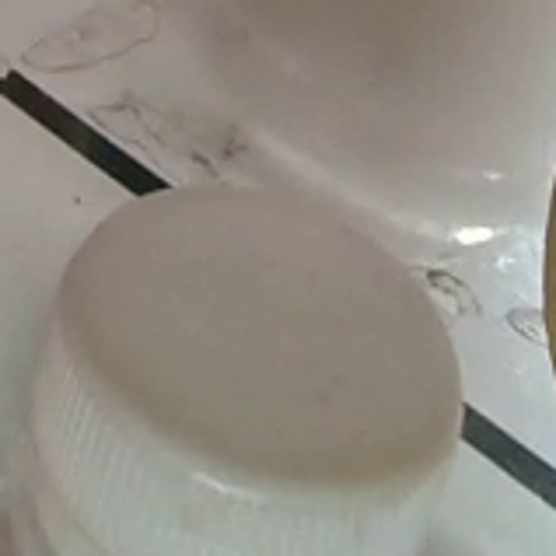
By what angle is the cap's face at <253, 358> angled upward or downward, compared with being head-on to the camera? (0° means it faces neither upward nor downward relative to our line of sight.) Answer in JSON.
{"direction": "up", "degrees": 45}

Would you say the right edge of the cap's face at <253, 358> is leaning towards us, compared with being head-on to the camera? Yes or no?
no

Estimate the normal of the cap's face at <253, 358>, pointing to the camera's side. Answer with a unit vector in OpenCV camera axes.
[0.20, -0.73, -0.65]

